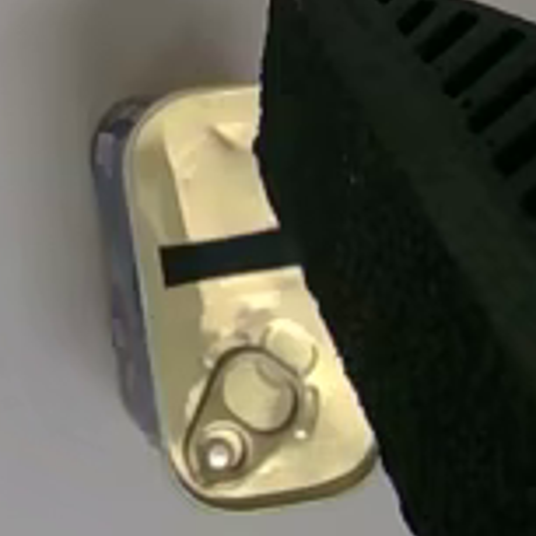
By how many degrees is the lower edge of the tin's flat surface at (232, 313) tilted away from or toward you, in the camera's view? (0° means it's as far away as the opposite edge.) 10° away from me.
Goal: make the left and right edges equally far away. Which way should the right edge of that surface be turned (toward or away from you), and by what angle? Turn it 17° toward me.
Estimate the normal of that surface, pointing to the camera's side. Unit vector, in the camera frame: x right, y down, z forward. (0.32, 0.14, -0.94)
